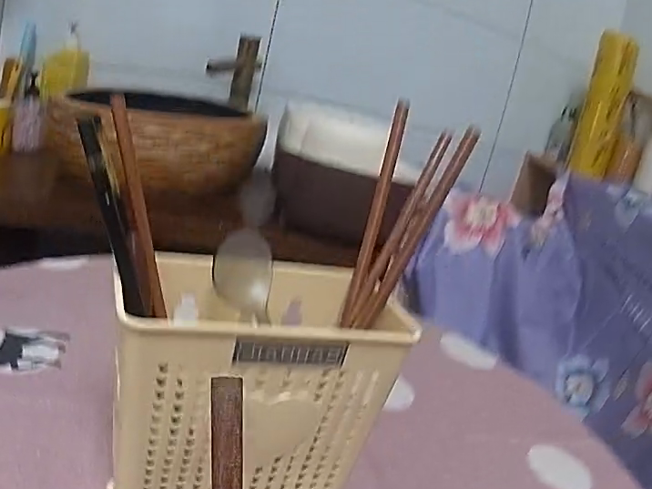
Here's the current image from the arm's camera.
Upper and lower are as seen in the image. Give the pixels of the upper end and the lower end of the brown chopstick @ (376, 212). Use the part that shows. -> (404, 100) and (345, 325)
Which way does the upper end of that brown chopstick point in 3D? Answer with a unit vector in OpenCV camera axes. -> (0.27, -0.95, 0.17)
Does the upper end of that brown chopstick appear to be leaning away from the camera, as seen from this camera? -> yes
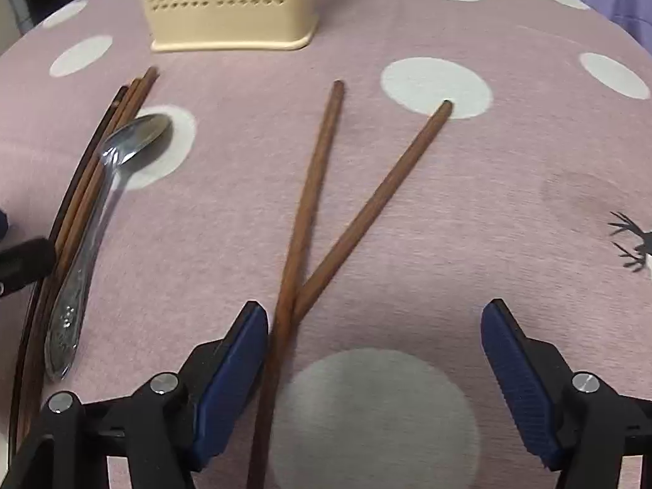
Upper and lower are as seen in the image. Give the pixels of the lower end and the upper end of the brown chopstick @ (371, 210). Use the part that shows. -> (291, 318) and (451, 101)
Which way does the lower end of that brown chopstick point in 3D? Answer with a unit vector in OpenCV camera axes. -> (-0.55, 0.72, -0.43)
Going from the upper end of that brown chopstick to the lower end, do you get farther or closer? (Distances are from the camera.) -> closer
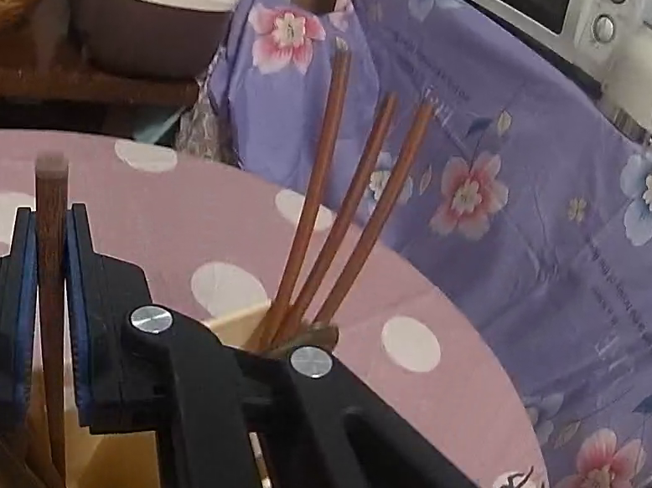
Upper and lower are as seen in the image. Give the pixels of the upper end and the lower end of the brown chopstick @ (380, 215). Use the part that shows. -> (428, 101) and (319, 324)
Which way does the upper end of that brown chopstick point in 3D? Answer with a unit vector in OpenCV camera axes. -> (0.47, -0.88, -0.10)
